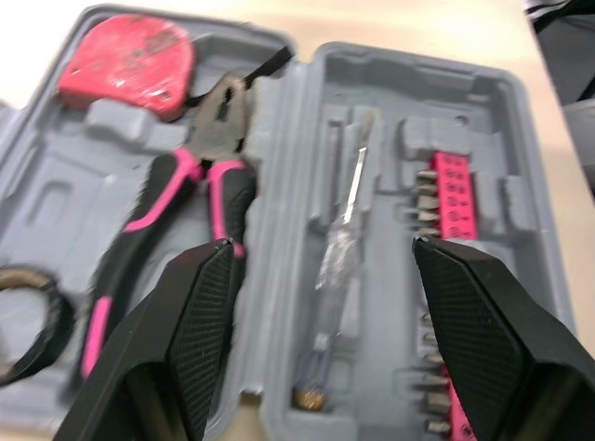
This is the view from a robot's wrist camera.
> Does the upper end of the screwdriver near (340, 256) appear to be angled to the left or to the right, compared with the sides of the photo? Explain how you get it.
Ends: upper (370, 111); lower (306, 410)
Result: Right.
